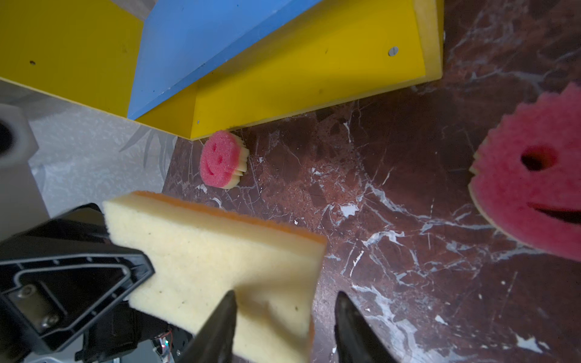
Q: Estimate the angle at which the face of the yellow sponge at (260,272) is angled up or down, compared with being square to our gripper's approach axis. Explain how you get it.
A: Normal (right, down, forward): [-0.20, 0.25, -0.95]
Fingers: [-0.04, -0.44, 0.89]
Result: 11 degrees up
